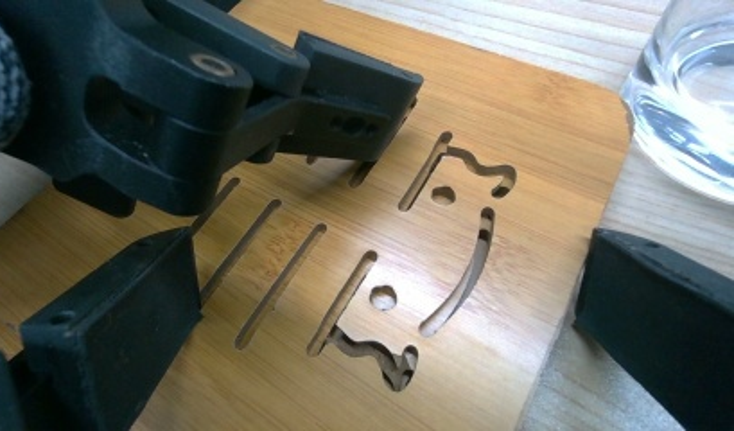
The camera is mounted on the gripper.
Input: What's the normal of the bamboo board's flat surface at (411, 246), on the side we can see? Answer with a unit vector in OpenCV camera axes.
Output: x=-0.11, y=-0.41, z=-0.91
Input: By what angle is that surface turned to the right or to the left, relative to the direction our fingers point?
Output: to the left by 12°
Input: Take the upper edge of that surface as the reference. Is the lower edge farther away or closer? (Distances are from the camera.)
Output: closer
